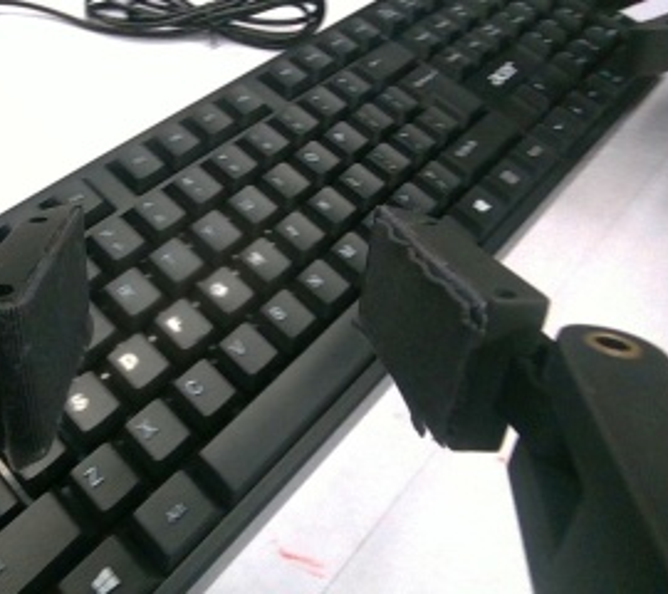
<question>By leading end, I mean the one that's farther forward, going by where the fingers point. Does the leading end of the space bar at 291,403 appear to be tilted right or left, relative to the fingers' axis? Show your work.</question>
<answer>Ends: right 374,322; left 208,484
Axis, left to right (right, down, forward): x=0.59, y=-0.55, z=0.59
Fingers: x=-0.25, y=-0.30, z=0.92
Result: Right.</answer>
